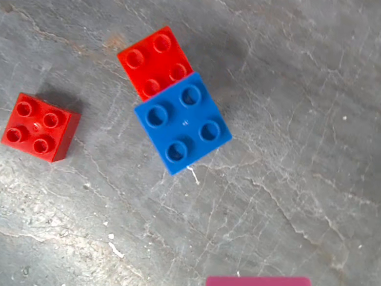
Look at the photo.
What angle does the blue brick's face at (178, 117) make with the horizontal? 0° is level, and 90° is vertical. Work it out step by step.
Normal (right, down, forward): (-0.03, 0.06, -1.00)
Up: (-0.04, 0.06, -1.00)
Result: 1°
